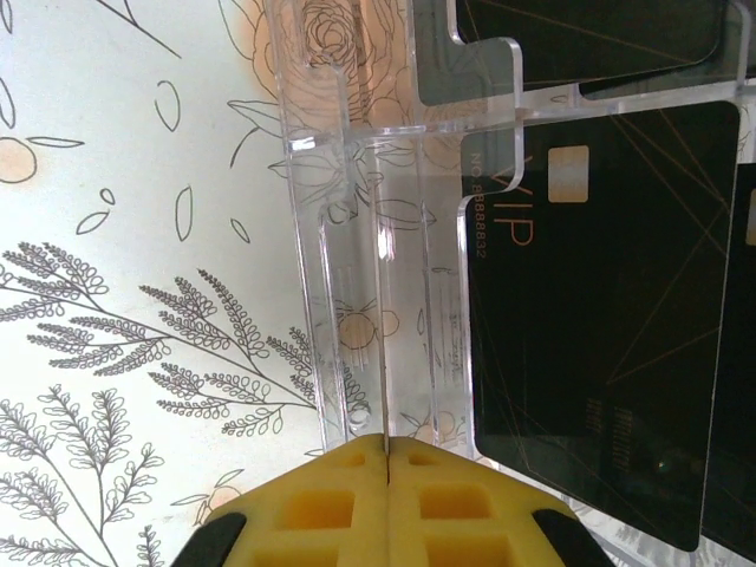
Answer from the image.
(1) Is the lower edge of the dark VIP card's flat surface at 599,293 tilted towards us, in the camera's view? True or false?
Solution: false
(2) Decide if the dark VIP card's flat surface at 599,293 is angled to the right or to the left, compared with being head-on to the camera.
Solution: left
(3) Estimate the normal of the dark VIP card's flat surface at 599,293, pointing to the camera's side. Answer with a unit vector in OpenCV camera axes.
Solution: x=-0.70, y=0.27, z=-0.66
